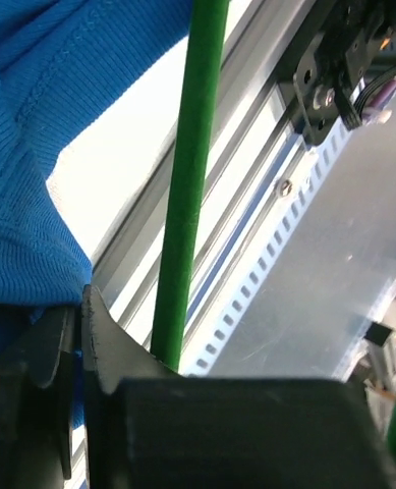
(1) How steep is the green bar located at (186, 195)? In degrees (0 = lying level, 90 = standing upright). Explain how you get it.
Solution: Ends: upper (211, 0); lower (162, 368)
Axis, lower to upper (right, down, forward): x=0.13, y=-0.99, z=-0.05
Up: x=0.79, y=0.33, z=-0.52
Result: 11°.
